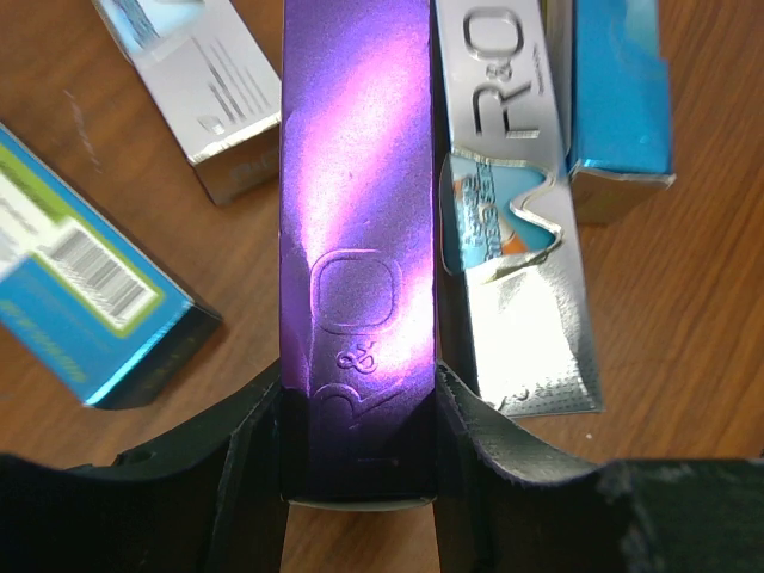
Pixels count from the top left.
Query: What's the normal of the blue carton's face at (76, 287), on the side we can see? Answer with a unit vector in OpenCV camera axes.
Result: [0.07, -0.23, -0.97]
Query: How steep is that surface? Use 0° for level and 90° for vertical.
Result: 1°
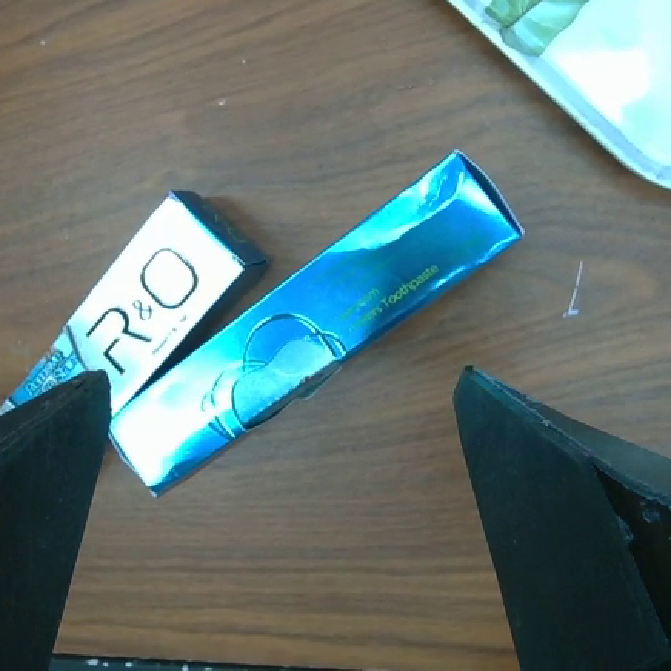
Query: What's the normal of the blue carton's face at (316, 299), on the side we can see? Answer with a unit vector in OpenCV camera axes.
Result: [-0.20, 0.14, -0.97]
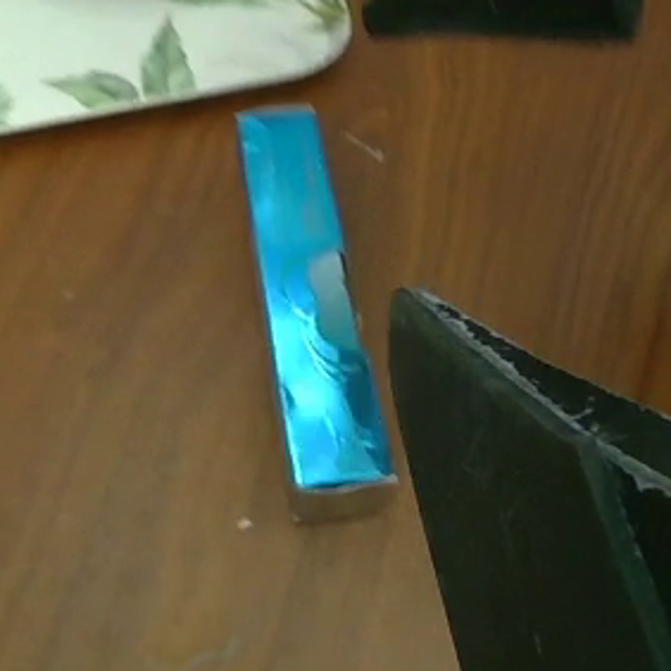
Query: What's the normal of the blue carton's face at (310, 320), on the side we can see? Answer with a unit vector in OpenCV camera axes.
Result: [0.12, -0.42, -0.90]
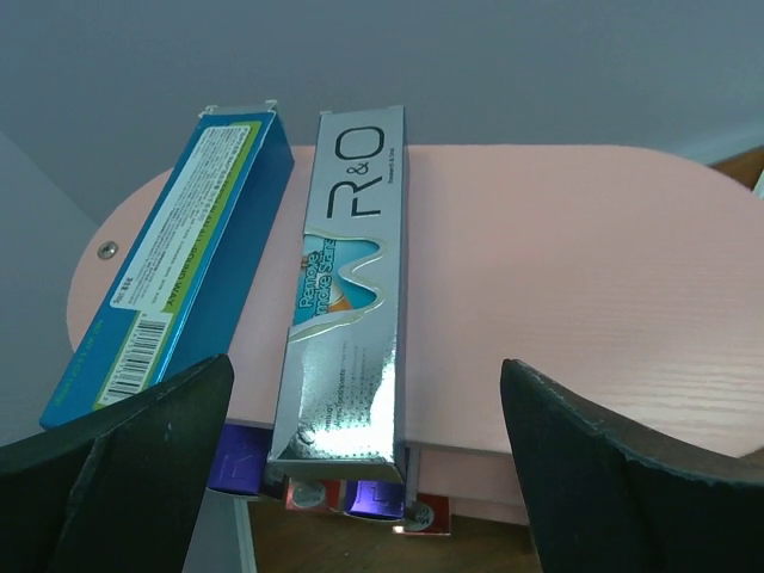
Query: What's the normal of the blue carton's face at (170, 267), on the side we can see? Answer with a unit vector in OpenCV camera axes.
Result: [-0.18, -0.51, -0.84]
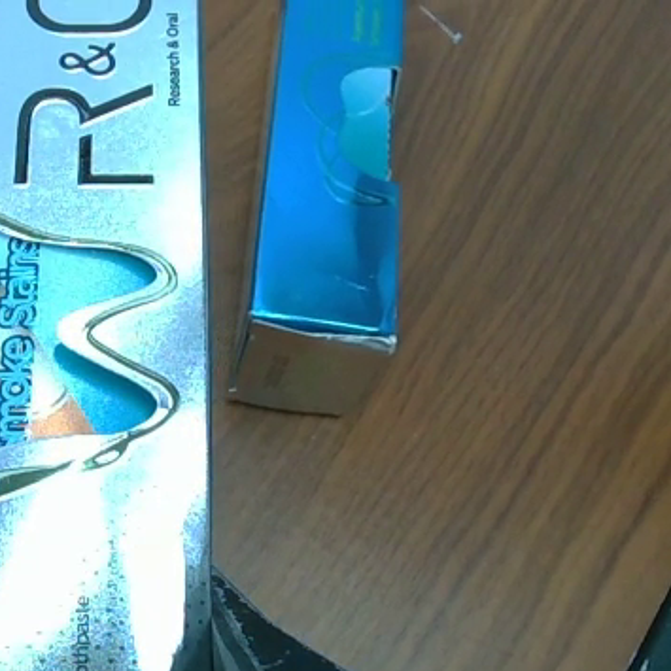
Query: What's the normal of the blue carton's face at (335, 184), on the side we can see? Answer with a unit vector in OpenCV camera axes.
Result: [0.29, -0.52, -0.81]
